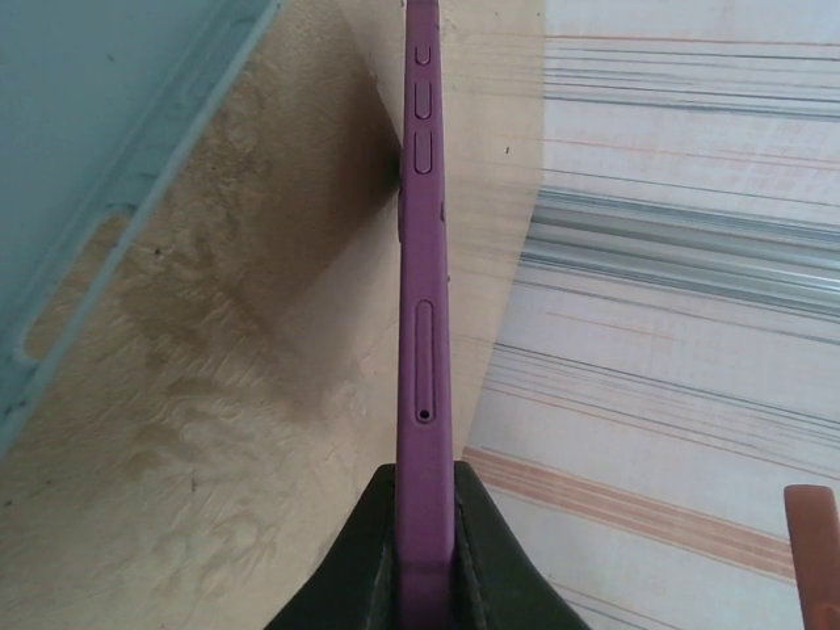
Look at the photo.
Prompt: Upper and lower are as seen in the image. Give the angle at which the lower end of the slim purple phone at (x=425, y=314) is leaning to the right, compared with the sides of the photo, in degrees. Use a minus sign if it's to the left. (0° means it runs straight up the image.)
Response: 0

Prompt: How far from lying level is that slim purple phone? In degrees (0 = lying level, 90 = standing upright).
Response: 19 deg

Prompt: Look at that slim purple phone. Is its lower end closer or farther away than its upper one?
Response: closer

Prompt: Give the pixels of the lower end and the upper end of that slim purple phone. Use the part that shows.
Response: (x=424, y=629) and (x=425, y=0)

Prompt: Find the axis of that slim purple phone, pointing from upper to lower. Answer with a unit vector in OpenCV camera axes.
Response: x=-0.01, y=0.90, z=-0.44

